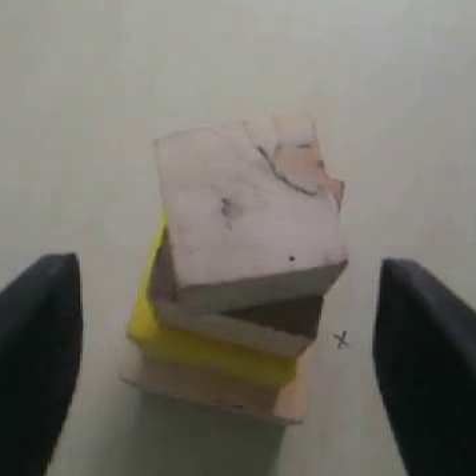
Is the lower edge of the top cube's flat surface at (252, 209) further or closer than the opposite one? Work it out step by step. Normal (right, down, forward): [0.05, -0.24, -0.97]
Result: Closer.
